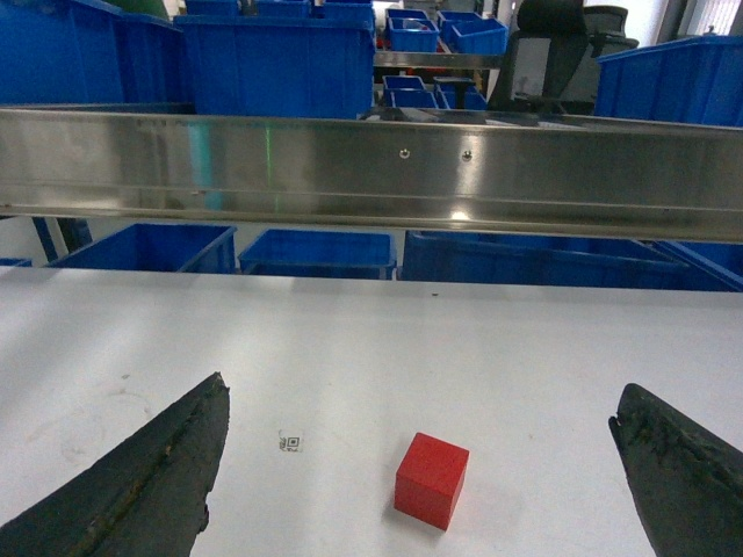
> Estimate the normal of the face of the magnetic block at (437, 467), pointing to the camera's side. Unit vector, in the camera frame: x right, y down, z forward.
(0.00, -0.86, -0.52)
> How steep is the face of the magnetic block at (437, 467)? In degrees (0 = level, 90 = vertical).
2°
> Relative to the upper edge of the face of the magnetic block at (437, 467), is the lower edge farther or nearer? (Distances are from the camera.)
nearer
